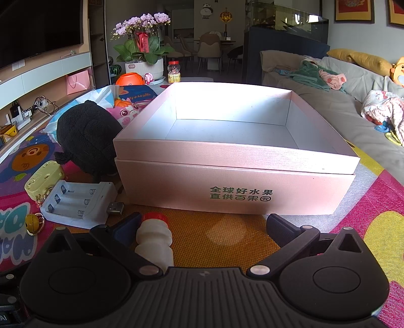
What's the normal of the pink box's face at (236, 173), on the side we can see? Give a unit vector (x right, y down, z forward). x=-0.11, y=0.57, z=-0.81
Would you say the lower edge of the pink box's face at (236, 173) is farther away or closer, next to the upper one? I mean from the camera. Farther away
